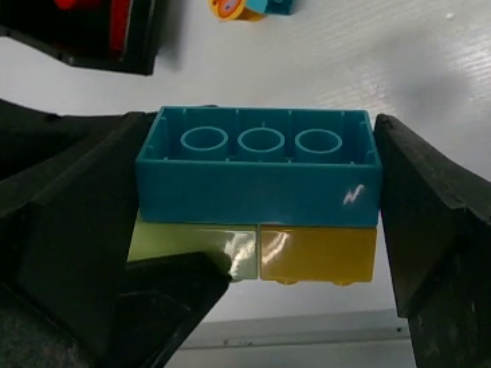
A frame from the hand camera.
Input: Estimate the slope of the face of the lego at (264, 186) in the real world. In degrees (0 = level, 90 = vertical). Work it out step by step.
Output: Normal (right, down, forward): (-0.12, 0.54, -0.83)
Up: (-0.65, 0.21, -0.74)
Result: 37°
